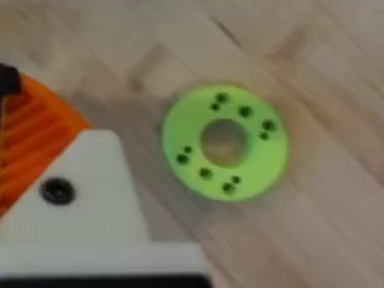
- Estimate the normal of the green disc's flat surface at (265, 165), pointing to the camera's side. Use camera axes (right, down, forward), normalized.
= (0.20, -0.01, -0.98)
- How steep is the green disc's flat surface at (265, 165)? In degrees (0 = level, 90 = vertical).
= 1 degree.
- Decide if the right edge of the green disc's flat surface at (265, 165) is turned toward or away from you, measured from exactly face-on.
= Away from me.
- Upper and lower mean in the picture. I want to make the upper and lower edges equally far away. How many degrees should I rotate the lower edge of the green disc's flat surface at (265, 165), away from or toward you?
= Turn it toward me by 2 degrees.
